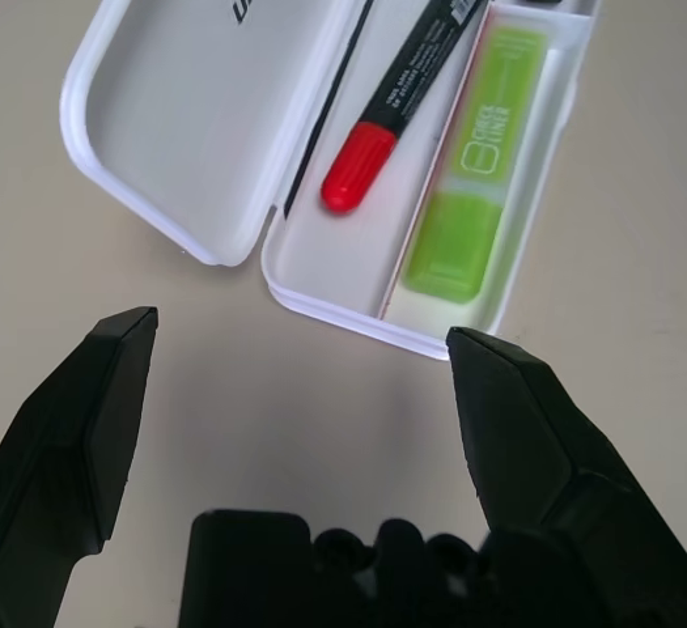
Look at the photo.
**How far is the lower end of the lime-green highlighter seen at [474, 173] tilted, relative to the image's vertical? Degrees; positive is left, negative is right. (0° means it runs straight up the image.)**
18

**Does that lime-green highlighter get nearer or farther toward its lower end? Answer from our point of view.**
Nearer

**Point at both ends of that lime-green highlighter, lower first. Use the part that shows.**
[435, 296] and [520, 27]

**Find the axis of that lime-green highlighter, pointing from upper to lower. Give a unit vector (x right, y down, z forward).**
(-0.32, 0.93, -0.18)

